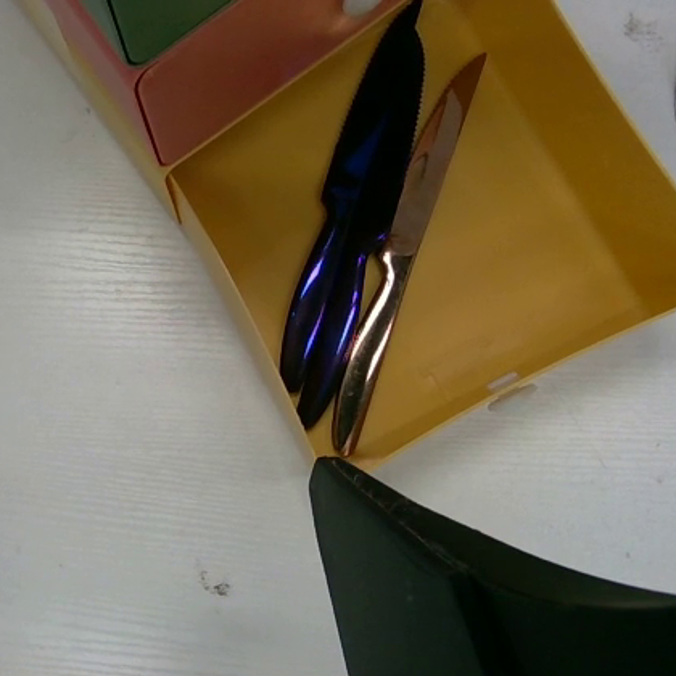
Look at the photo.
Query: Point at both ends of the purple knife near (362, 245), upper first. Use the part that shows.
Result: (428, 30) and (305, 426)
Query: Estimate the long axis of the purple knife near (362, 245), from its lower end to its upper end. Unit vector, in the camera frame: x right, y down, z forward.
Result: x=0.28, y=-0.94, z=0.19
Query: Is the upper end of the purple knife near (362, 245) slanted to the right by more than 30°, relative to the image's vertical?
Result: No
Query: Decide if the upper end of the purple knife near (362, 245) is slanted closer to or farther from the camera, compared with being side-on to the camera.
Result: Farther
